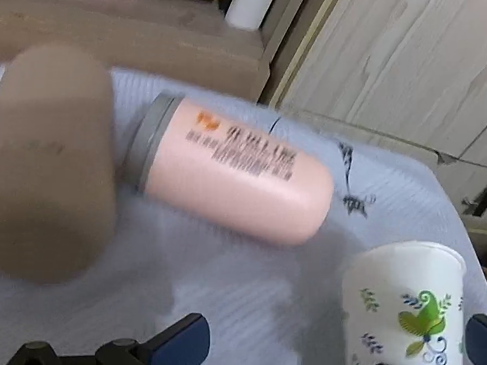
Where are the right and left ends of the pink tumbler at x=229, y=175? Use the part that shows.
x=326, y=216 and x=134, y=134
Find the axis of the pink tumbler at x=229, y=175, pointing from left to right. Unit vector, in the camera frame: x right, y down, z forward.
[0.90, 0.39, 0.19]
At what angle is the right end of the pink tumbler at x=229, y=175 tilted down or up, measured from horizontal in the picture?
down by 23°
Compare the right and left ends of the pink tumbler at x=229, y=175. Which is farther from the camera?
right
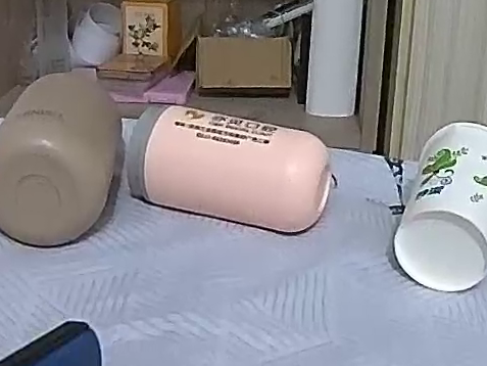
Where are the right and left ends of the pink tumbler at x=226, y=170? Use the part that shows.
x=330, y=198 and x=121, y=143
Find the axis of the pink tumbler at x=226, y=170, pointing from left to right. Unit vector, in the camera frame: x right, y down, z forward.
[0.94, 0.25, -0.23]
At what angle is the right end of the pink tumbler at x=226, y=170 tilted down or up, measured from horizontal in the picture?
down by 15°
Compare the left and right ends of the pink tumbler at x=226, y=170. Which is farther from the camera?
left
